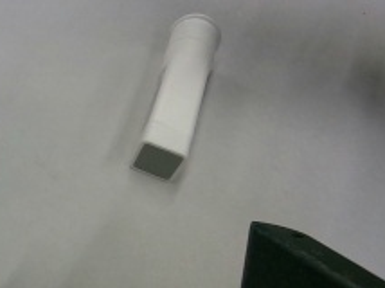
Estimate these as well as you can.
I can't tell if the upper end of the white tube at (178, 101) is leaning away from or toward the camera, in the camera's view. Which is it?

Away

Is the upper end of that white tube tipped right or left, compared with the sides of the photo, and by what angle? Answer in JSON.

{"direction": "right", "degrees": 17}

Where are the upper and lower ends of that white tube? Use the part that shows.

(203, 15) and (155, 177)

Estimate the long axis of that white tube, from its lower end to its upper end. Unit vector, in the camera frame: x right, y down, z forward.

x=0.16, y=-0.72, z=0.68

